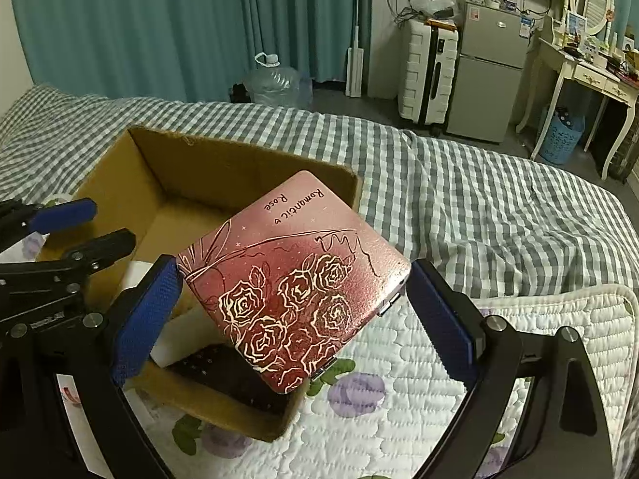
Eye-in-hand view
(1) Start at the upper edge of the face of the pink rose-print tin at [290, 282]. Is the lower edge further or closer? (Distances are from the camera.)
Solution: Closer
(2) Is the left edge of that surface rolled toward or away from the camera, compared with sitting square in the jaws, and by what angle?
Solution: 0 degrees
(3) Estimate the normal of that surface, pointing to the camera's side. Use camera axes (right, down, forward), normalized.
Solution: x=0.07, y=-0.40, z=-0.91
